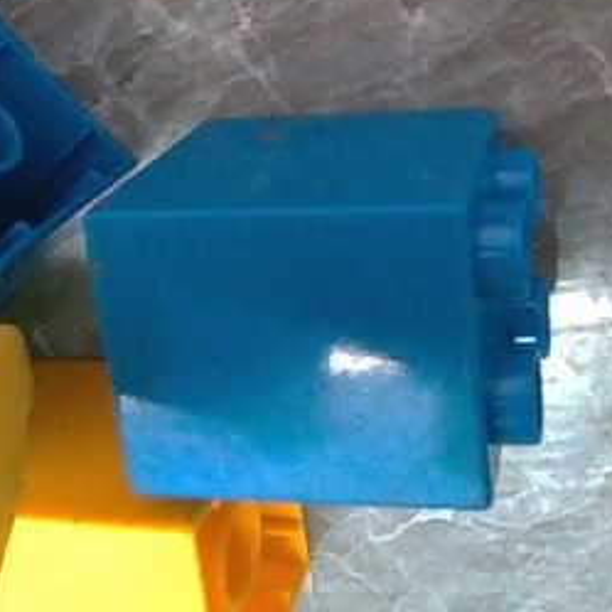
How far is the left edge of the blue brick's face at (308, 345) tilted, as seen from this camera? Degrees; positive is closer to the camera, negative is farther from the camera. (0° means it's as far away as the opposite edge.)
-20

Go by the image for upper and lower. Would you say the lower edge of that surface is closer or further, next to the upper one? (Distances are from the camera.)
further

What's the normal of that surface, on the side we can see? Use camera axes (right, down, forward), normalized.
(-0.29, 0.47, -0.83)

